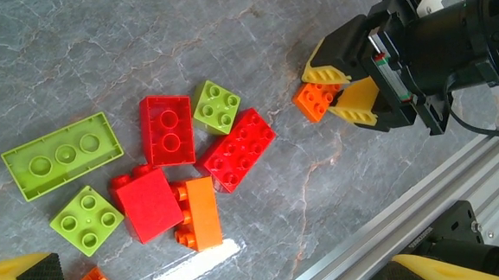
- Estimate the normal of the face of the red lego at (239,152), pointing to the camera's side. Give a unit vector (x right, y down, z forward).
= (0.55, -0.09, -0.83)
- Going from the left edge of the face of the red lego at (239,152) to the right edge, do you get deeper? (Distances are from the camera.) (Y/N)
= Y
